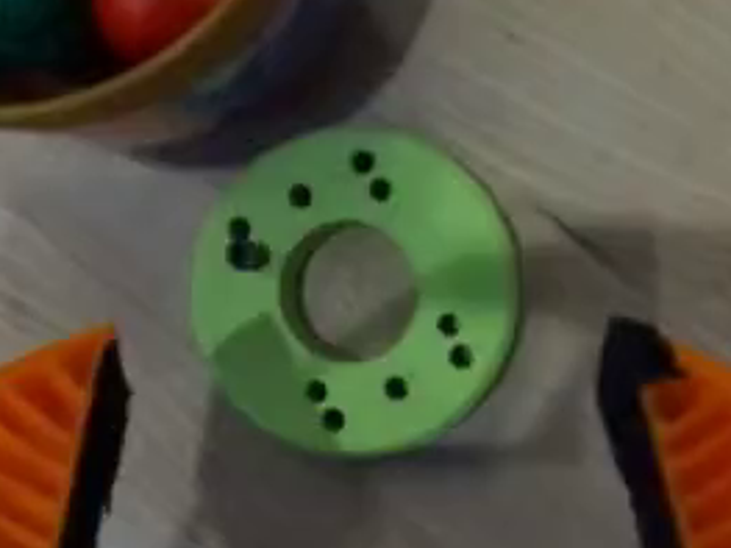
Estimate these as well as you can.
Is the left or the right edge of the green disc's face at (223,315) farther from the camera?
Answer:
left
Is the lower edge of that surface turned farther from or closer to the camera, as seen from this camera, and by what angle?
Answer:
0 degrees
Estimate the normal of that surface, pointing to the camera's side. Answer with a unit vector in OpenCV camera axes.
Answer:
[-0.18, -0.04, -0.98]
